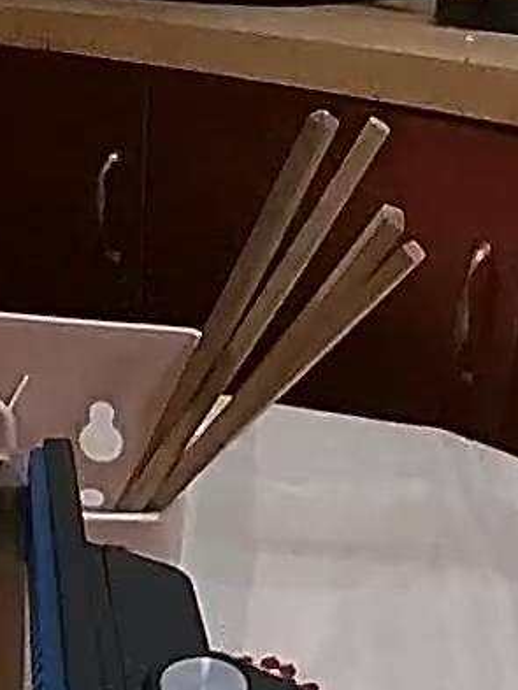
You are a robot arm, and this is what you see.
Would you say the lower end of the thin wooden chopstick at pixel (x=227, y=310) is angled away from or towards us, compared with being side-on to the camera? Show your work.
Ends: lower (x=118, y=506); upper (x=330, y=111)
Axis, upper to lower (right, down, forward): x=-0.40, y=0.68, z=0.61
Result: Away from us.

